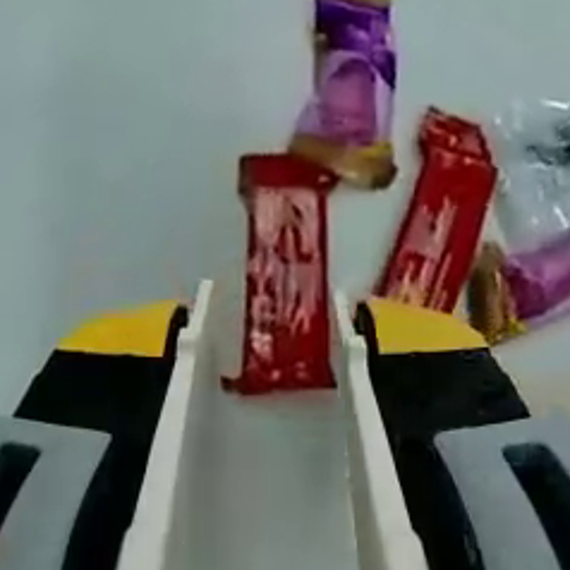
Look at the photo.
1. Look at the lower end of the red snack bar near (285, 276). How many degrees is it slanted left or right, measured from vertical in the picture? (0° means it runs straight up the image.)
0 degrees
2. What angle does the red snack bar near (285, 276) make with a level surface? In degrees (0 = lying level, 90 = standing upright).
1 degree
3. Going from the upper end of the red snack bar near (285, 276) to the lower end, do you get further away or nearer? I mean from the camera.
nearer
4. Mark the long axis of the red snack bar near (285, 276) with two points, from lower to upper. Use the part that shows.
(286, 395) and (284, 156)
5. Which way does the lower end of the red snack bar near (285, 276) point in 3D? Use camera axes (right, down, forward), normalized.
x=0.01, y=0.99, z=-0.12
